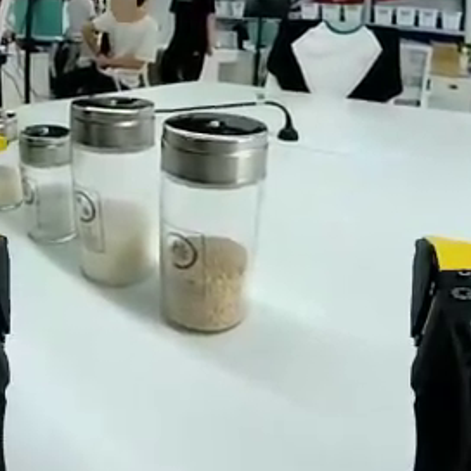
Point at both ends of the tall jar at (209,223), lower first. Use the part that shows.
(195,331) and (222,114)
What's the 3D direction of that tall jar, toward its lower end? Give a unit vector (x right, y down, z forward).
(-0.13, 0.85, 0.51)
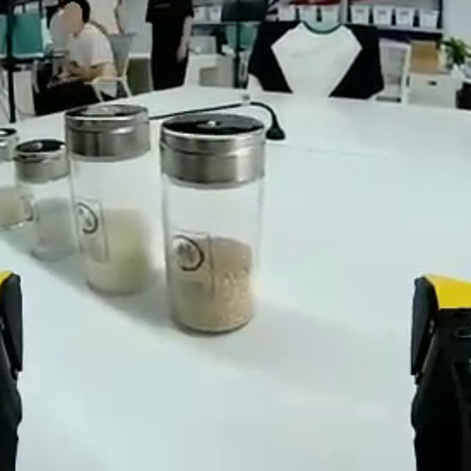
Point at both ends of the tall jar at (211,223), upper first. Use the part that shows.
(210,113) and (212,331)
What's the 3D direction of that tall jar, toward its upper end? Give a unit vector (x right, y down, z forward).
(0.02, -0.86, -0.50)
